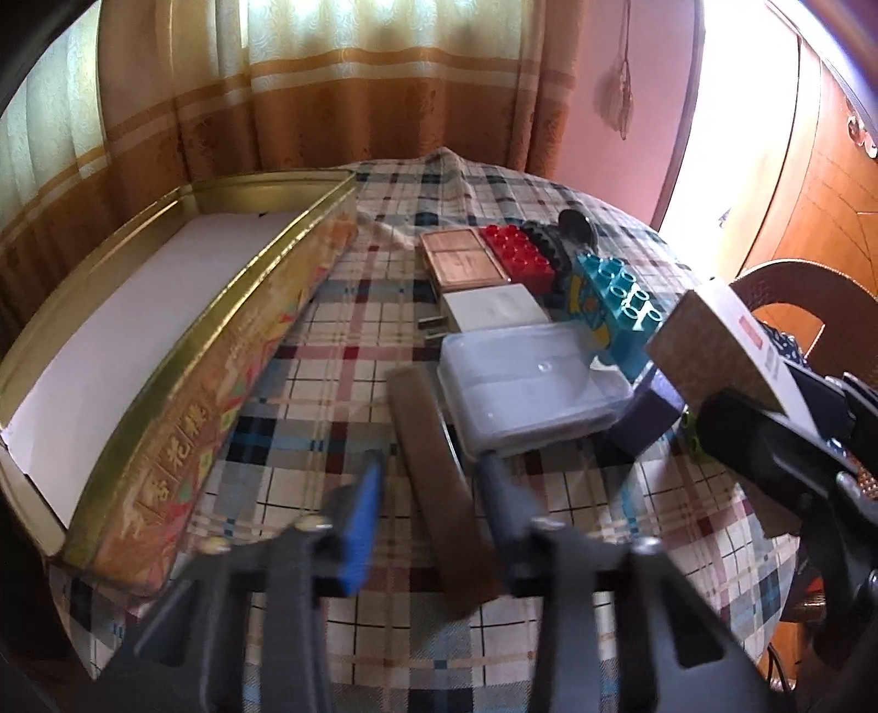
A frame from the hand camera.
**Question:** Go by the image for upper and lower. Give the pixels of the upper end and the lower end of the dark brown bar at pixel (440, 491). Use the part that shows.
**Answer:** (402, 367) and (479, 612)

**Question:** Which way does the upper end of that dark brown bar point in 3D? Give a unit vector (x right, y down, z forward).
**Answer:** [-0.29, -0.74, 0.60]

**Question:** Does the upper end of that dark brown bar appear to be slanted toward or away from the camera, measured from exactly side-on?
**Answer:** Away from the camera.

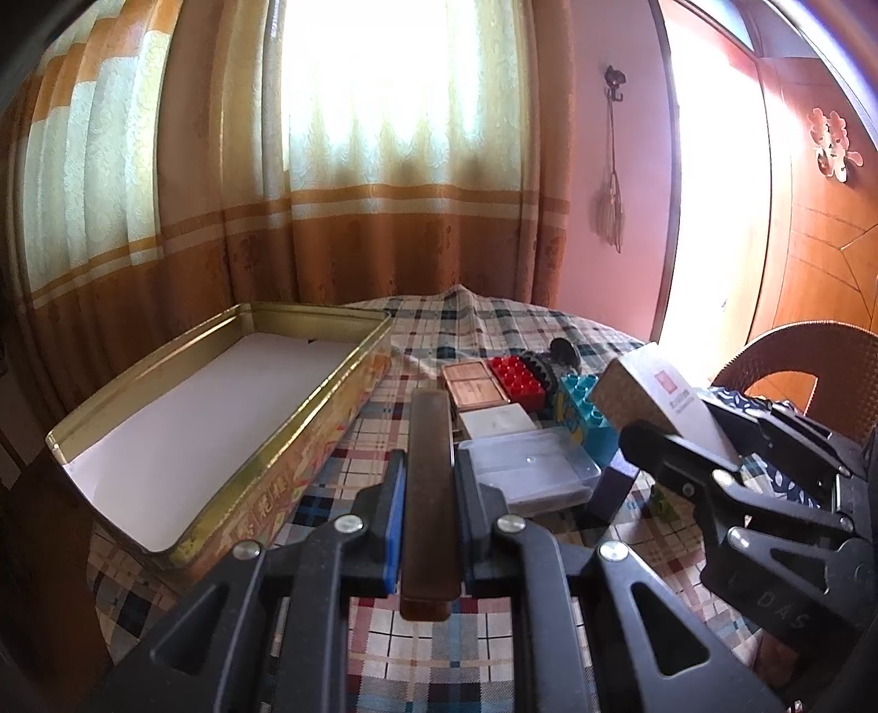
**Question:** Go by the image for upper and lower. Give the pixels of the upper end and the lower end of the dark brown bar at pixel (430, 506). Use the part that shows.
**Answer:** (427, 389) and (433, 621)

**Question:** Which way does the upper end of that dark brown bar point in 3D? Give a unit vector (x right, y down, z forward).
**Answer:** [-0.04, -0.54, 0.84]

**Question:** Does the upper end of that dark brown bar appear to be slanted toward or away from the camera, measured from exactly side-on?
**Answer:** Away from the camera.

